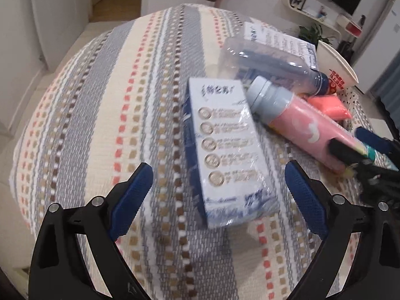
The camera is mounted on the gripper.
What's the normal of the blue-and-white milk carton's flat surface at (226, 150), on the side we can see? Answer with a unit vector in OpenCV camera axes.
x=0.16, y=-0.39, z=-0.91
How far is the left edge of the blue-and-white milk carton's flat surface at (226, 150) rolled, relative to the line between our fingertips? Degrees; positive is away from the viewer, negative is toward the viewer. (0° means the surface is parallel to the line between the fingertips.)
-14
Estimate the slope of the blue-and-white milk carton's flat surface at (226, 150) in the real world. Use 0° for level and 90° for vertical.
0 degrees
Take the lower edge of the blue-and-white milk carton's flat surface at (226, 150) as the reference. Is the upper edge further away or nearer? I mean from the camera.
further away
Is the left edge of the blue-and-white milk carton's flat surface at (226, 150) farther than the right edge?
no
